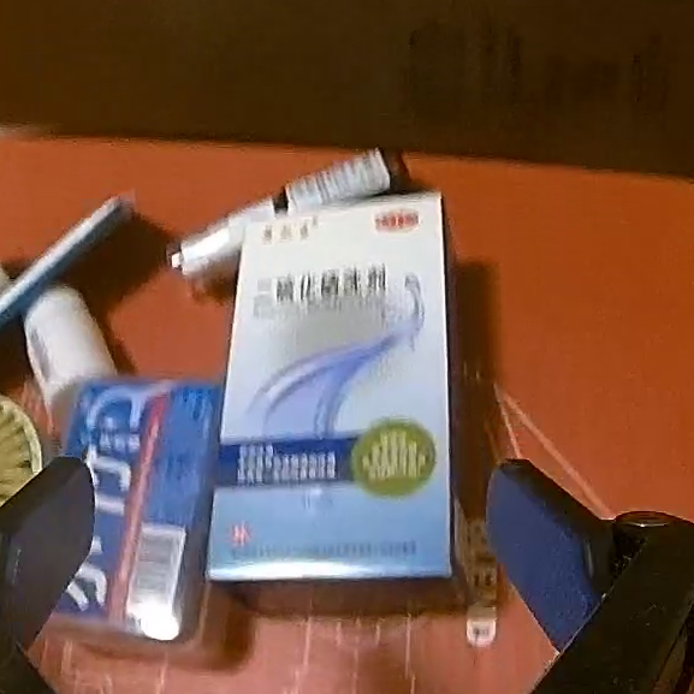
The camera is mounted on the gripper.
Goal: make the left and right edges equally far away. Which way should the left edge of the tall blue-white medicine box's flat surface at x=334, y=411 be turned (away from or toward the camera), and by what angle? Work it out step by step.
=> Normal (right, down, forward): [-0.22, -0.48, -0.85]
Result: Turn it toward the camera by 15°
